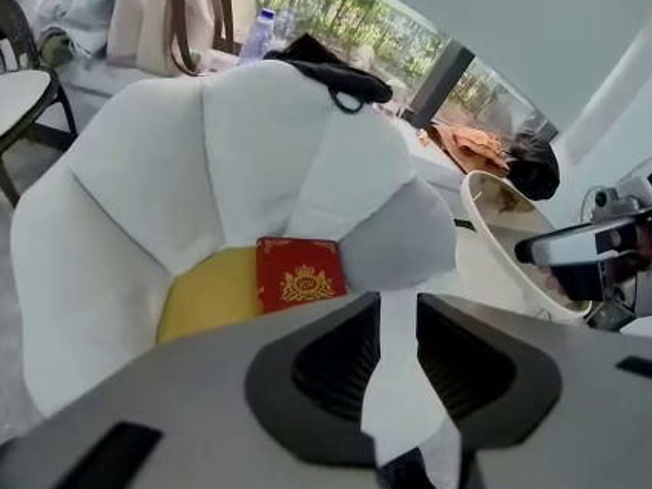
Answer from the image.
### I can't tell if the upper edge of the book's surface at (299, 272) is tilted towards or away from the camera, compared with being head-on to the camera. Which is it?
Away from the camera

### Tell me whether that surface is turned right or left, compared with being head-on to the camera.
Right

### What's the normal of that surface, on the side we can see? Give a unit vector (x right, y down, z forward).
[0.35, -0.43, -0.83]

